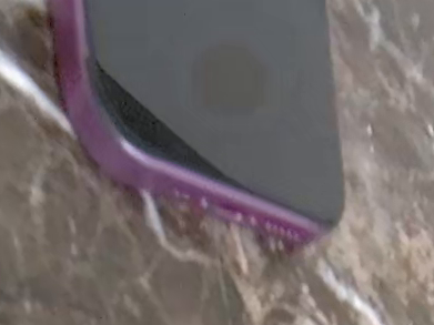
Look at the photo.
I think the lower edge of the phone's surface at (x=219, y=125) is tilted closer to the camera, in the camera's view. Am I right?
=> Yes.
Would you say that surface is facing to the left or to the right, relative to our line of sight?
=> To the right.
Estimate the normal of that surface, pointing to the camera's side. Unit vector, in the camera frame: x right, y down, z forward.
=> [0.67, -0.46, -0.58]
